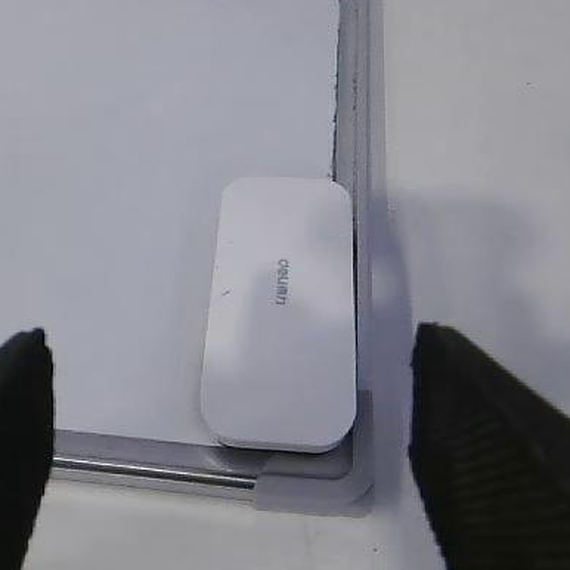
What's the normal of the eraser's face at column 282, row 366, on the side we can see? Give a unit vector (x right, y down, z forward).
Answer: x=0.04, y=-0.43, z=-0.90
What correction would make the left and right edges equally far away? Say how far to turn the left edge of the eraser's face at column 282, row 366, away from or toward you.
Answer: turn it 2° away from me
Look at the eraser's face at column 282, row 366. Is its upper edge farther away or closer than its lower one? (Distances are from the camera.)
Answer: farther away
